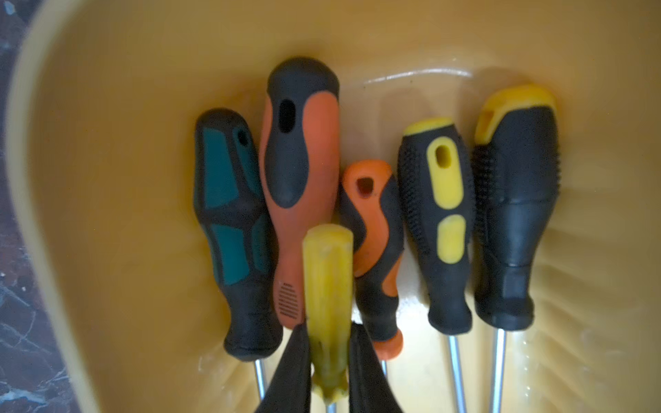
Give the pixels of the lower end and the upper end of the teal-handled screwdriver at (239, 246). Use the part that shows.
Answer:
(264, 397) and (216, 108)
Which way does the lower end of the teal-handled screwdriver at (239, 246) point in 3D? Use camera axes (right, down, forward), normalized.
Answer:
[0.07, 0.97, 0.24]
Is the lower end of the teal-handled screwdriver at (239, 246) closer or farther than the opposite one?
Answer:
farther
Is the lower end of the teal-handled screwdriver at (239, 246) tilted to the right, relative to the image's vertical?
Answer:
yes
